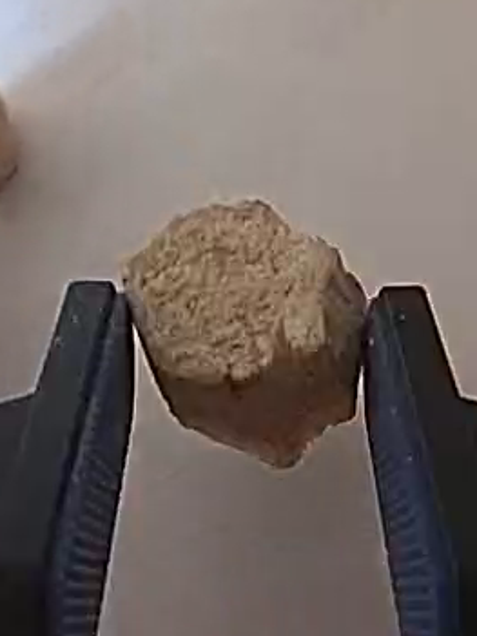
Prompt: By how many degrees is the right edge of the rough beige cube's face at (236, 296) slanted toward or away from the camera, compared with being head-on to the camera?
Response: toward by 16°

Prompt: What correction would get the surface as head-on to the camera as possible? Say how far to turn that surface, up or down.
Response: turn it down by 30°

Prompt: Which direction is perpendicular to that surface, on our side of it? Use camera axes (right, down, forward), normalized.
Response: (-0.23, -0.46, -0.86)

